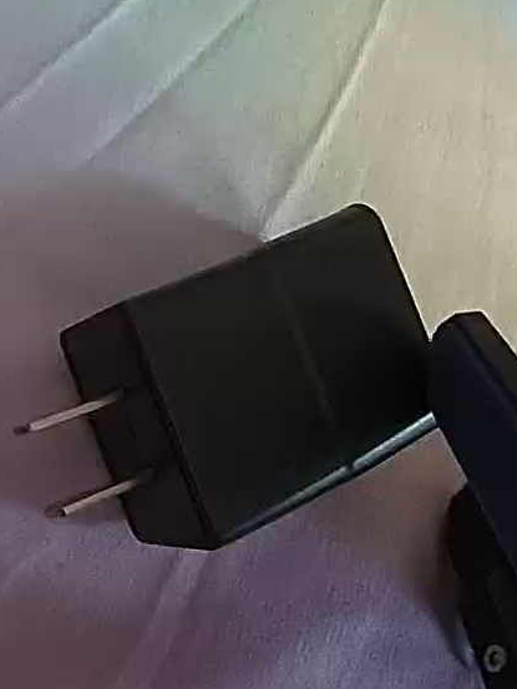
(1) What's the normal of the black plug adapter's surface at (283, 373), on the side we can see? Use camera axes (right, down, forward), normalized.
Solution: [0.37, -0.18, -0.91]
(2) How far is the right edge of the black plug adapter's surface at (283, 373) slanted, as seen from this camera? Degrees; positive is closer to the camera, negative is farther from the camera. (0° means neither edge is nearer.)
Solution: -24
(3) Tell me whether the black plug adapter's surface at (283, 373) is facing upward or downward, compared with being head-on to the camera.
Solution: up
